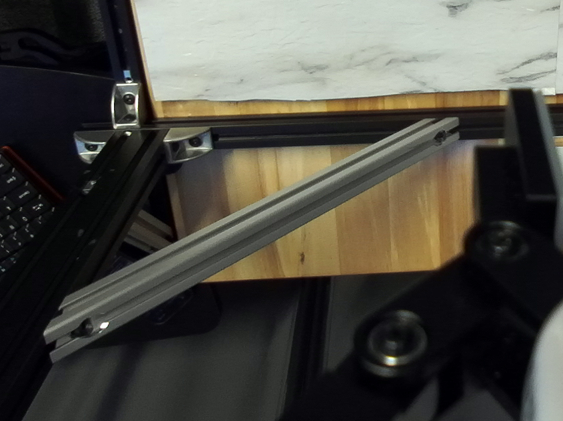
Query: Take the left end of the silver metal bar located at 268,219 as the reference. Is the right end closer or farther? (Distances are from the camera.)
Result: farther
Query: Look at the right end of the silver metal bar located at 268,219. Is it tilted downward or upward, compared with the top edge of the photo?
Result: up
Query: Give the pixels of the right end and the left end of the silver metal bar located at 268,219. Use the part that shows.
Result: 457,119 and 41,339
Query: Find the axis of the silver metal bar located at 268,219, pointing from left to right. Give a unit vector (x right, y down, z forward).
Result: (0.81, -0.42, 0.41)
